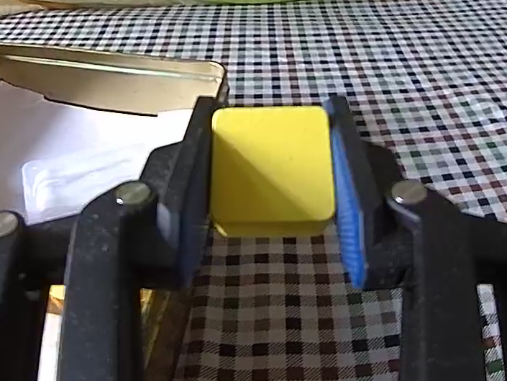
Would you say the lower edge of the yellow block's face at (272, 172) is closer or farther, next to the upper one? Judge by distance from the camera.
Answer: Closer.
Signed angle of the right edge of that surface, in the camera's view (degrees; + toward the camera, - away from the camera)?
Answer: 3
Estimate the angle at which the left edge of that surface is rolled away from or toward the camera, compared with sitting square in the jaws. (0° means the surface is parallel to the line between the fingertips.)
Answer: 5° away.
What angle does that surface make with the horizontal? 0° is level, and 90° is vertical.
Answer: 35°.
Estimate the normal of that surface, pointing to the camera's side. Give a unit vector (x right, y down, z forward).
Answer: (-0.10, -0.16, -0.98)
